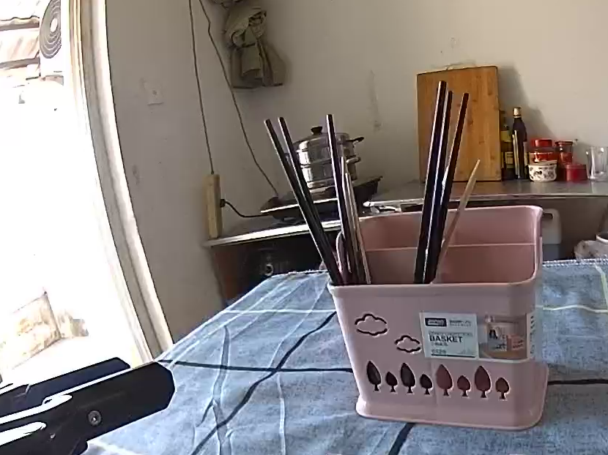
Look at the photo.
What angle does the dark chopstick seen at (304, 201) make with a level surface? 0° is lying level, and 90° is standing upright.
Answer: 78°
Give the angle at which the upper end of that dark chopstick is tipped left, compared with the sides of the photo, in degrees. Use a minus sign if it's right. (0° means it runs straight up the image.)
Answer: 22
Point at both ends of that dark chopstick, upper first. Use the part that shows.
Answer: (271, 117) and (339, 285)
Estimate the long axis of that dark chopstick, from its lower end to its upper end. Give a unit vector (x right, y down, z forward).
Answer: x=-0.39, y=-0.92, z=-0.03
